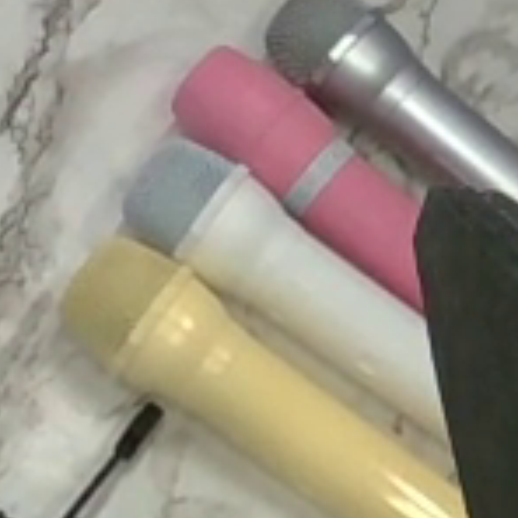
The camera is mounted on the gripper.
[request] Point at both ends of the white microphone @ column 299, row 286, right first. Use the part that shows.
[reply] column 462, row 413 and column 144, row 166
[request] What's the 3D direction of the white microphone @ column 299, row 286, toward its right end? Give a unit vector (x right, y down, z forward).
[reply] (0.79, 0.61, 0.12)
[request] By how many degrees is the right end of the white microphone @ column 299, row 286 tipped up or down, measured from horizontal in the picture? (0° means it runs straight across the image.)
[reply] Down by 38 degrees
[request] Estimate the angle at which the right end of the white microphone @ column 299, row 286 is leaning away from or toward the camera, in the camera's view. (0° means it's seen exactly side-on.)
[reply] Away from the camera by 9 degrees
